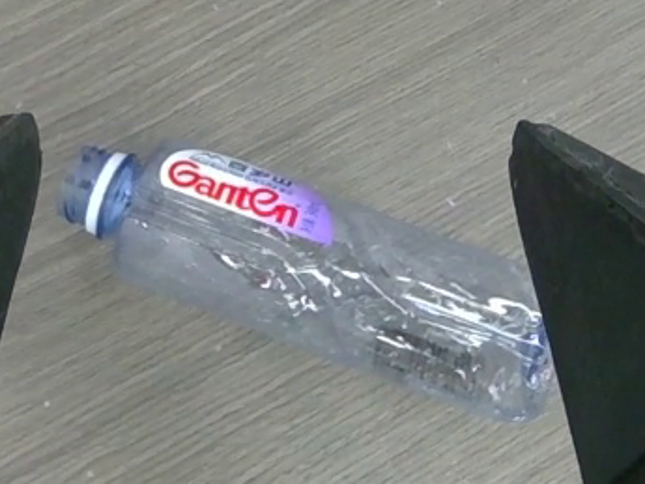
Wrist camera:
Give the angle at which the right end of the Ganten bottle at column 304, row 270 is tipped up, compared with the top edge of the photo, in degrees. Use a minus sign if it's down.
-20
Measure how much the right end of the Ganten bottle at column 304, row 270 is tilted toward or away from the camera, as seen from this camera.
1° away from the camera
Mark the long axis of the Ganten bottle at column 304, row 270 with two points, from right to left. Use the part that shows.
column 561, row 365 and column 65, row 180
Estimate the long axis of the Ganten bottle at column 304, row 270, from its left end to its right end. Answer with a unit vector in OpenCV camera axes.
(0.94, 0.33, 0.03)
